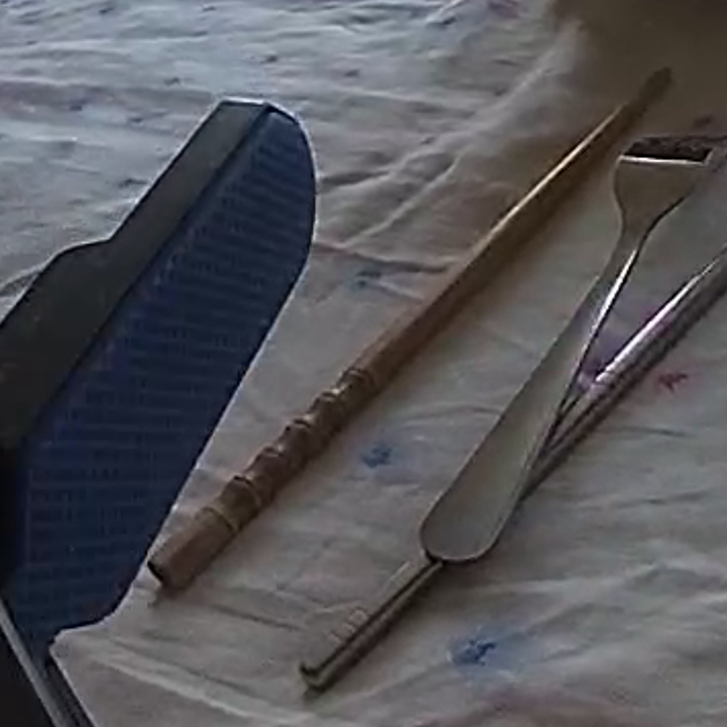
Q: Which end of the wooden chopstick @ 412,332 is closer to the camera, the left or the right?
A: left
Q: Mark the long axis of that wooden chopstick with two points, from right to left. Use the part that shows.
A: 669,71 and 156,582
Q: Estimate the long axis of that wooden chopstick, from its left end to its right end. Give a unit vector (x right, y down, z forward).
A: [0.59, -0.59, 0.55]
